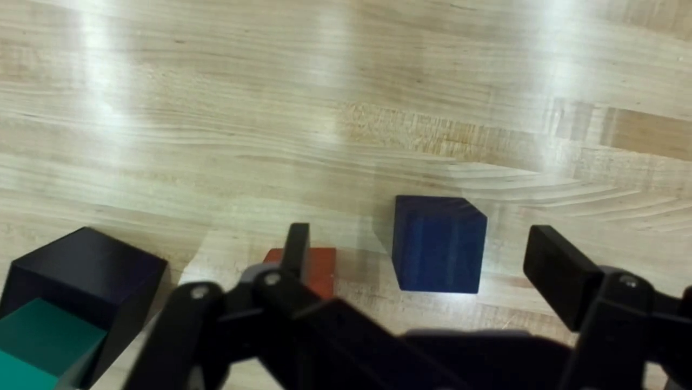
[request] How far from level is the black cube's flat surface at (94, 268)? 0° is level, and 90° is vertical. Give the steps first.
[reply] Normal (right, down, forward): (0.42, -0.88, -0.22)
Up: (-0.02, 0.23, -0.97)
Result: 90 degrees
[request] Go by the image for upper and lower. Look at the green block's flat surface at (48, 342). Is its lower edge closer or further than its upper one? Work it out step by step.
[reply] Normal (right, down, forward): (0.54, -0.83, -0.17)
Result: closer
